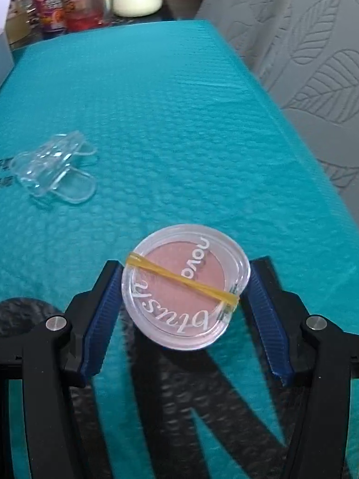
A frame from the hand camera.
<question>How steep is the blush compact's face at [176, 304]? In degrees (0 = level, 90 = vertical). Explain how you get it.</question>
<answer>Normal (right, down, forward): (-0.01, -0.46, -0.89)
Up: (-0.03, -0.47, -0.88)
Result: 2°</answer>
